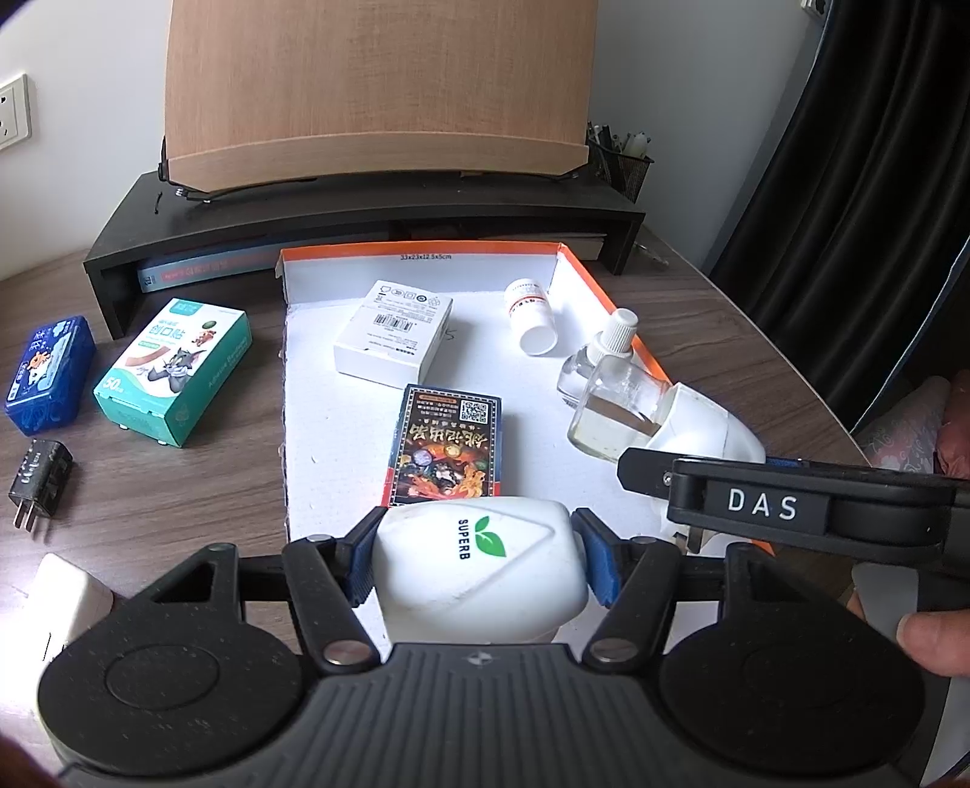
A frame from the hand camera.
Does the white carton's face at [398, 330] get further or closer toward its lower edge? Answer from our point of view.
Closer
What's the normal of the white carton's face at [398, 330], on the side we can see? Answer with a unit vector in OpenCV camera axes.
[0.19, -0.66, -0.72]
